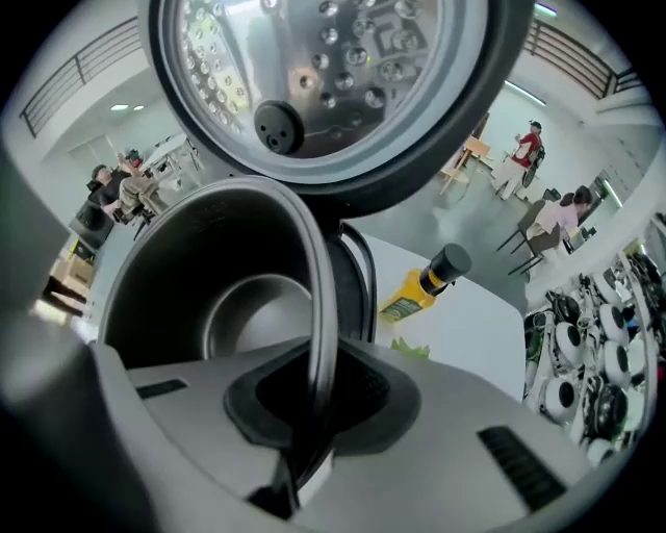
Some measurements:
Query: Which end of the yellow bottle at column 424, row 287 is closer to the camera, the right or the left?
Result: the right end
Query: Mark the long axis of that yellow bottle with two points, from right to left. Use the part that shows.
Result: column 464, row 249 and column 383, row 319
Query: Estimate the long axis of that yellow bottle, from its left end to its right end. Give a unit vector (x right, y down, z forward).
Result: [0.11, -0.57, -0.82]
